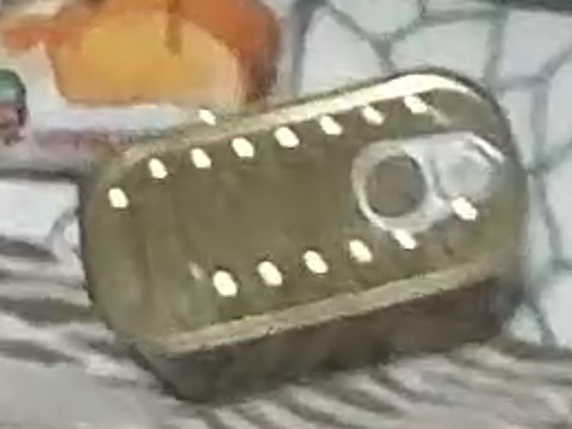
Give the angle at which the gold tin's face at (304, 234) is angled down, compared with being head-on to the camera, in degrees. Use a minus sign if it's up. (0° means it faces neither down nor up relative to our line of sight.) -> -20
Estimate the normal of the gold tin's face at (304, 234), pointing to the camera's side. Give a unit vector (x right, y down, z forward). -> [-0.13, -0.35, -0.93]
